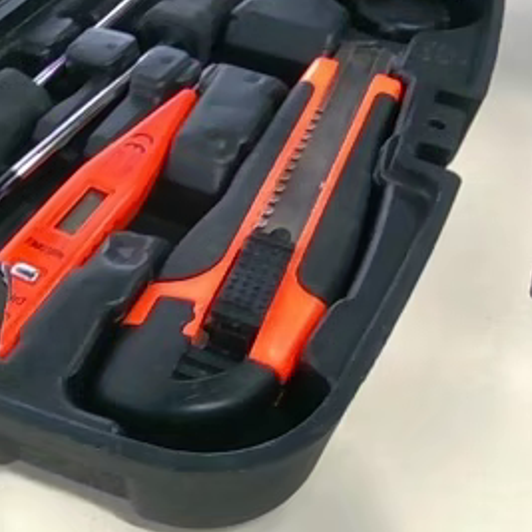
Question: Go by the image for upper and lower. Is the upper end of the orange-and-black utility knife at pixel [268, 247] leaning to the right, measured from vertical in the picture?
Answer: yep

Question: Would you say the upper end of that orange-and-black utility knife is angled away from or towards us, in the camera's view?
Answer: away

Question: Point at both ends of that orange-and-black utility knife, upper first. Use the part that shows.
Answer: [380, 43] and [158, 446]

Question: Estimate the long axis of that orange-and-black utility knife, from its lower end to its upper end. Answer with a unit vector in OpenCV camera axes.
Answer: (0.35, -0.66, 0.67)

